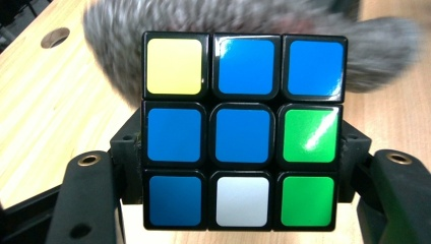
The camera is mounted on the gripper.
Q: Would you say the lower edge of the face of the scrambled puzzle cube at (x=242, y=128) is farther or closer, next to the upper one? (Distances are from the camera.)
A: farther
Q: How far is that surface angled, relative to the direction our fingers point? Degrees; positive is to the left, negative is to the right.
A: 0
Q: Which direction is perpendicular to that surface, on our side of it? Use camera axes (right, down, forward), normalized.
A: x=0.00, y=0.11, z=-0.99
